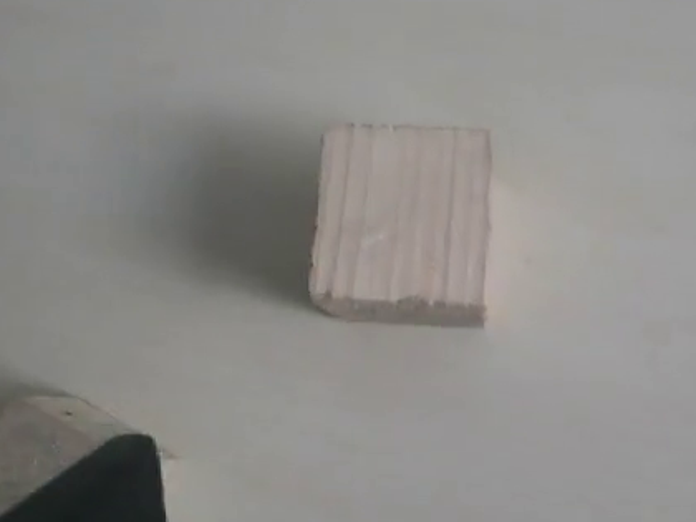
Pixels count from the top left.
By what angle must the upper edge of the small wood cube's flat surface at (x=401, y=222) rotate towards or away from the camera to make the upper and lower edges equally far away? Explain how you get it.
Normal (right, down, forward): [-0.16, -0.22, -0.96]
Result: turn it 16° towards the camera
